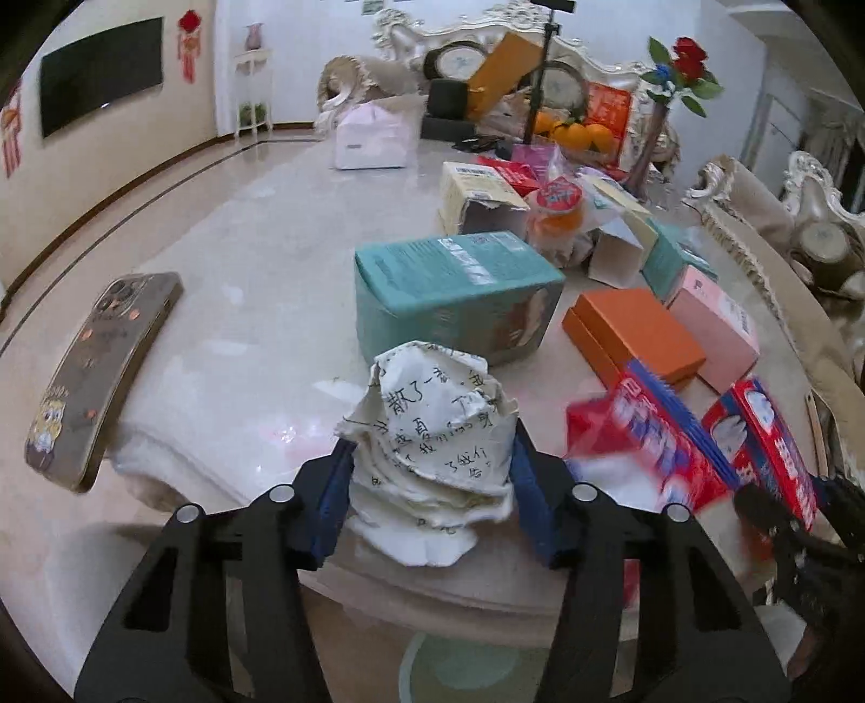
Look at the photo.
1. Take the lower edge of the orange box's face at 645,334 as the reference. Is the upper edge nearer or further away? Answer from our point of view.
further away
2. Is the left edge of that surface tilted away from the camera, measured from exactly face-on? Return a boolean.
false
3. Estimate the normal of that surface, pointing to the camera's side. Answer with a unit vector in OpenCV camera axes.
[0.10, -0.67, -0.74]
